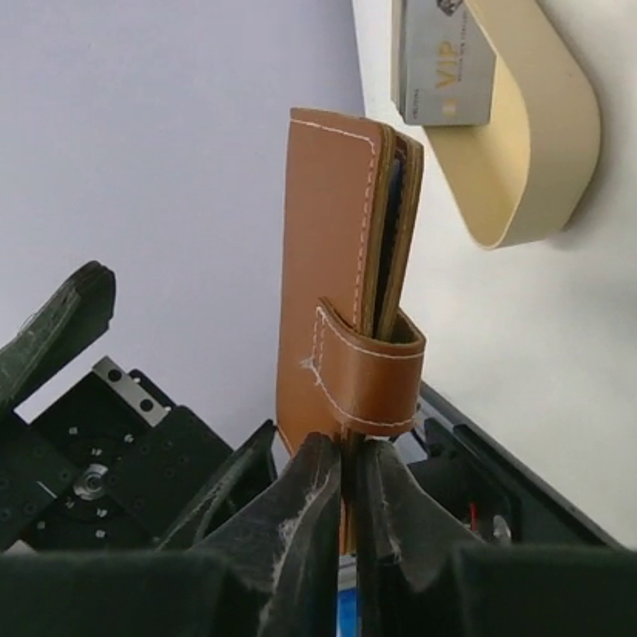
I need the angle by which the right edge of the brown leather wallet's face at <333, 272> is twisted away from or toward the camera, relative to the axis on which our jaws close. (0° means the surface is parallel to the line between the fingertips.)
Toward by 67°.

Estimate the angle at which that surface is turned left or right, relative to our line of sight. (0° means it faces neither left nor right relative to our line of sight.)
Left by 69°.

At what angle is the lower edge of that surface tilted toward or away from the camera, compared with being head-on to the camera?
Toward by 3°.

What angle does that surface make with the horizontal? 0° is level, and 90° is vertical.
14°.

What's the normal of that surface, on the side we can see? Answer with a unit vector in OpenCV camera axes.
[-0.94, 0.01, -0.33]

